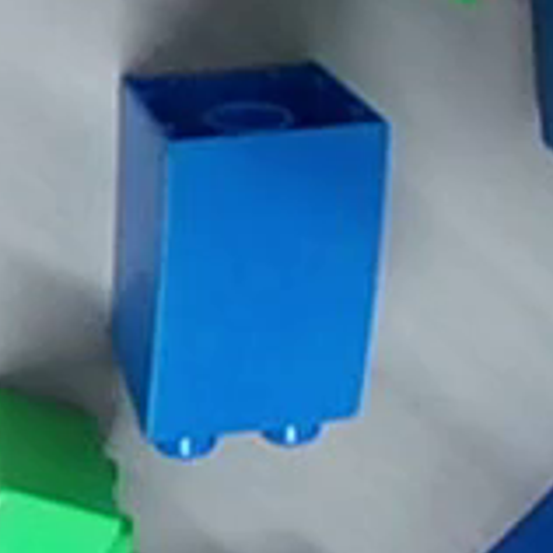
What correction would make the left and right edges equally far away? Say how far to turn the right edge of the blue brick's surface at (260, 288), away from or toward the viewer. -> Turn it 18° toward the viewer
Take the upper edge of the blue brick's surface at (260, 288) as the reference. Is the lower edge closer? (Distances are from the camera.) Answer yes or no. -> No
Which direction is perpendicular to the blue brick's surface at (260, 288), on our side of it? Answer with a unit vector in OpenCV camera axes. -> (0.30, 0.34, -0.89)
